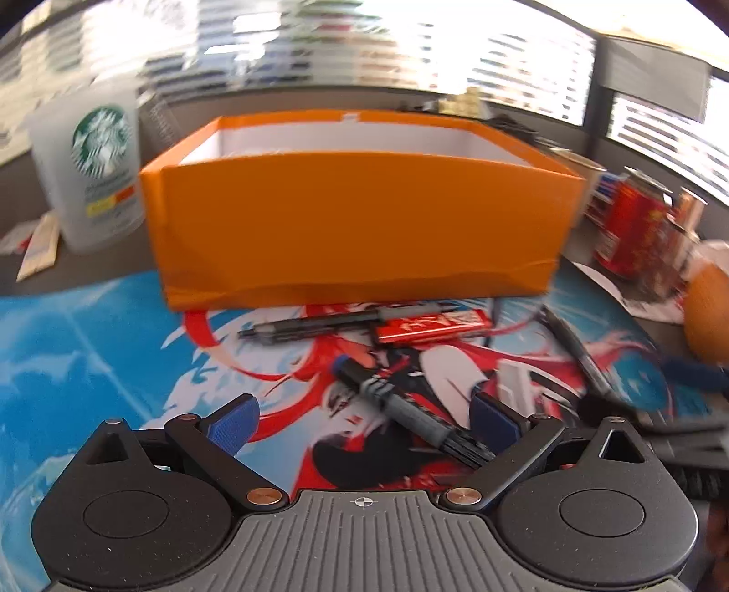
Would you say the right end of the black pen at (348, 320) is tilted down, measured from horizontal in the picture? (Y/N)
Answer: N
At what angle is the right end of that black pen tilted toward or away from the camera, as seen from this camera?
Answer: away by 8°
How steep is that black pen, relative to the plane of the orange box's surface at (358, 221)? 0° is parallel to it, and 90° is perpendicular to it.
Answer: 6°
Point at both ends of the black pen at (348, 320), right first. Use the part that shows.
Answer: (458, 303) and (239, 338)
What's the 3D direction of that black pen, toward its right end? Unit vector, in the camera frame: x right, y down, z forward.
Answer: (0.97, -0.14, 0.19)
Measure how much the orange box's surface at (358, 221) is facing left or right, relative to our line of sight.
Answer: right by 7°
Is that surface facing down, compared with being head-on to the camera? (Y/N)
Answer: Y
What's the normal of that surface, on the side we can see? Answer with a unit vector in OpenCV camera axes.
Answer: (0.13, 0.60, -0.79)
